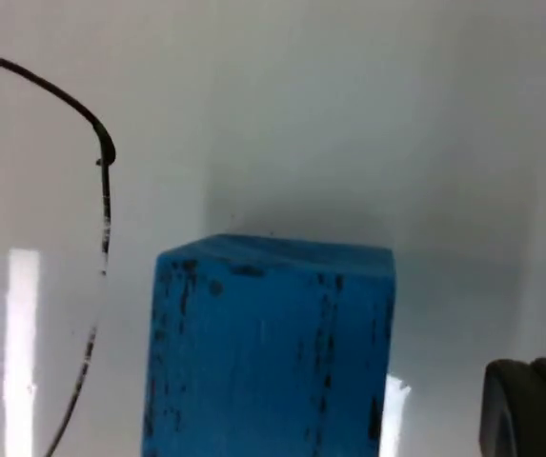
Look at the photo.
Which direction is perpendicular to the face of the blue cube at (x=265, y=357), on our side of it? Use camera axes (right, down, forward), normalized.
x=-0.18, y=0.04, z=-0.98
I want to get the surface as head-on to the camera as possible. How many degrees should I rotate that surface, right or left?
turn it right by 11 degrees
